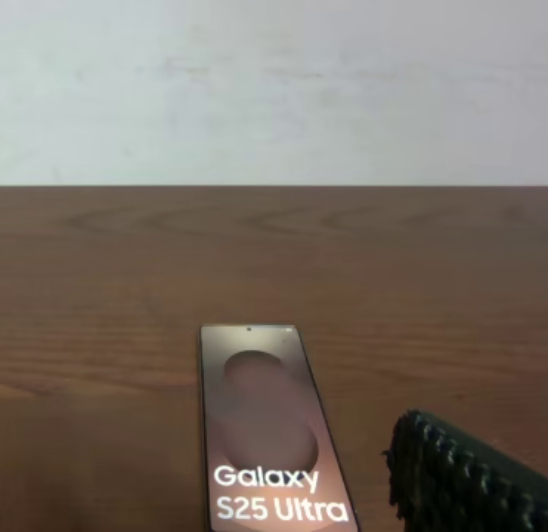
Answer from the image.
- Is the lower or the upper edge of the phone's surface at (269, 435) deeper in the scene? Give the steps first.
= Normal (right, down, forward): [0.13, -0.84, -0.52]
Result: Upper.
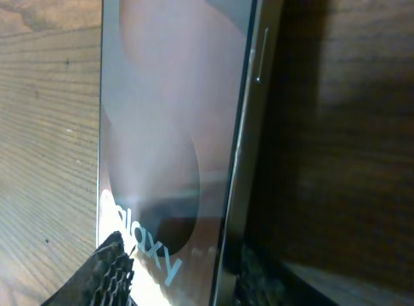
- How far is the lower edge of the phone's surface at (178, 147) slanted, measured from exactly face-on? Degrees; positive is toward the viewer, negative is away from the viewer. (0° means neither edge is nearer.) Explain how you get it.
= Normal (right, down, forward): [-0.54, 0.07, -0.84]
Result: -4
